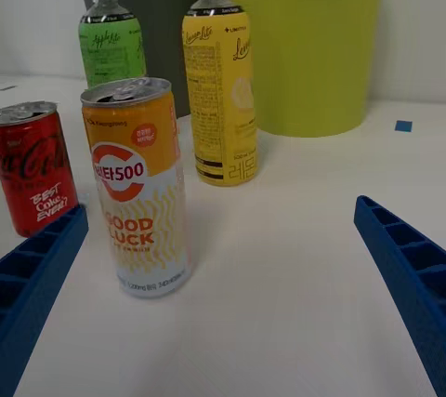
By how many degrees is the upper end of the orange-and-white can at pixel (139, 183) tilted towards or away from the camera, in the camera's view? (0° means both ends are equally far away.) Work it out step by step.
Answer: Ends: upper (121, 80); lower (159, 296)
Axis, lower to upper (right, down, forward): (-0.08, -0.83, -0.55)
Result: 32 degrees towards.
